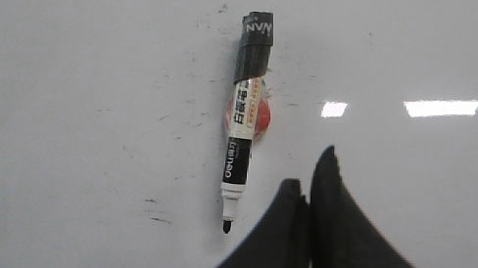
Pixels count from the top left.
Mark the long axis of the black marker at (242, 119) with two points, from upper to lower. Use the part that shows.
(259, 10) and (225, 232)
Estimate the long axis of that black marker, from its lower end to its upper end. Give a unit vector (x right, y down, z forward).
x=0.15, y=-0.99, z=-0.05
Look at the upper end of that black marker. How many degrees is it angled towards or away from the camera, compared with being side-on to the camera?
1 degree towards.
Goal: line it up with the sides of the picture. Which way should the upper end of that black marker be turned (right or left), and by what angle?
Turn it 9 degrees left.
